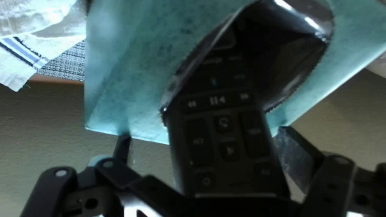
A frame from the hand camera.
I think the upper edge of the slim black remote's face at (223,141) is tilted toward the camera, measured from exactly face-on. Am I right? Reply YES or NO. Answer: NO
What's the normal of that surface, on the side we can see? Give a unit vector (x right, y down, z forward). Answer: x=0.05, y=-0.32, z=-0.95
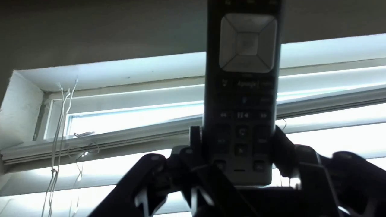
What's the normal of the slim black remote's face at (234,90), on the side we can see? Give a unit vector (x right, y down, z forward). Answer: x=-0.02, y=0.13, z=-0.99
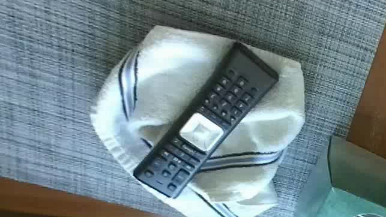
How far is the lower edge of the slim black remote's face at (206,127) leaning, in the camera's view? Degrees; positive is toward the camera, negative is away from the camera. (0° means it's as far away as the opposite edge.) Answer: -24
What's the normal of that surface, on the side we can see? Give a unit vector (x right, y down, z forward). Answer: x=-0.19, y=0.37, z=-0.91
